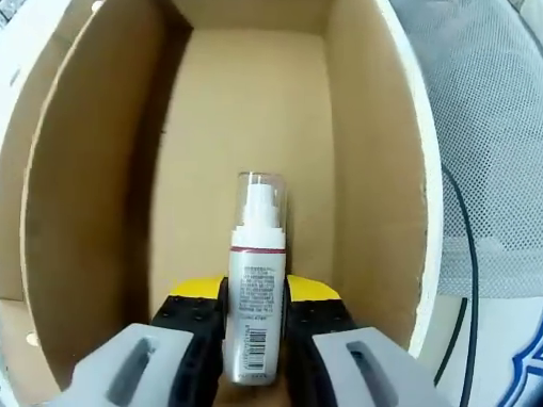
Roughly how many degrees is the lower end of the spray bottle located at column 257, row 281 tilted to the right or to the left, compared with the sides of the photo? to the left by 3°
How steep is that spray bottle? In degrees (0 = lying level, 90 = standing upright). 13°
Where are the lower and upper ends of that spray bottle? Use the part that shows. column 251, row 386 and column 262, row 173
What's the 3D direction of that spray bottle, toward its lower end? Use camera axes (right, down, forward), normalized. x=-0.02, y=0.95, z=-0.31
